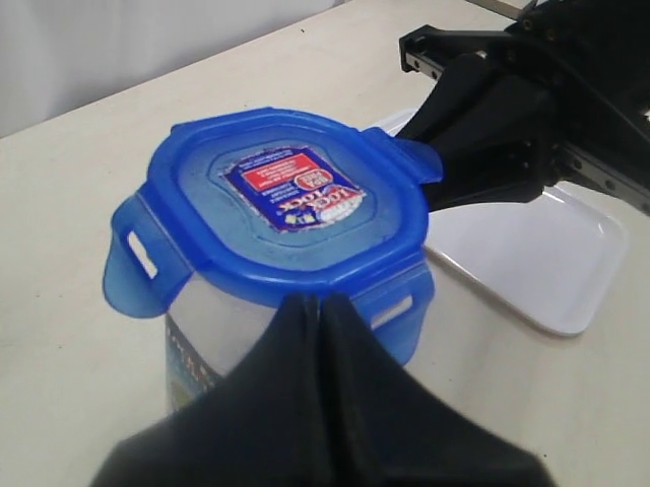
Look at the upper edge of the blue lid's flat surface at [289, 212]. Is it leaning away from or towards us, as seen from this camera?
away from us
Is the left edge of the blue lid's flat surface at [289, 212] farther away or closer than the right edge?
closer
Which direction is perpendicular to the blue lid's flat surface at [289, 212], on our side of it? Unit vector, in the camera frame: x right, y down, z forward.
[0.21, -0.70, -0.68]
